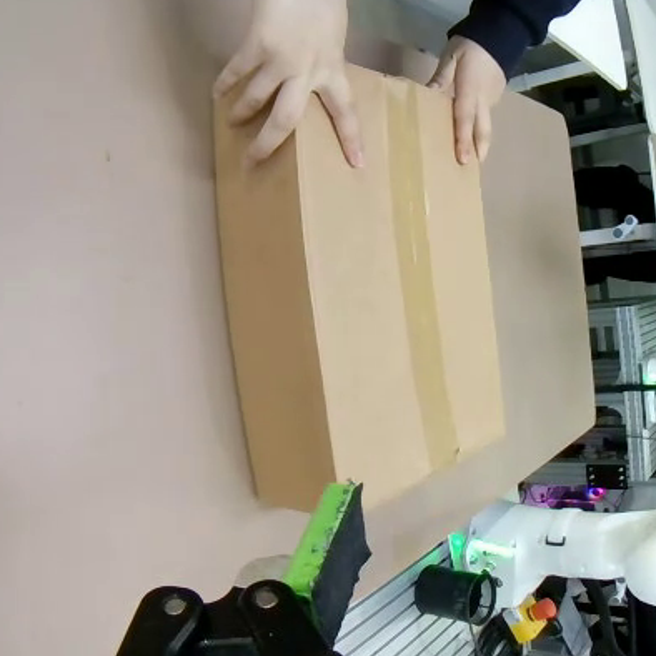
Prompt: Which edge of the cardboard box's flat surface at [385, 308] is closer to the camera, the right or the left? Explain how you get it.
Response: Normal (right, down, forward): (0.69, -0.06, -0.72)
Result: The left edge.

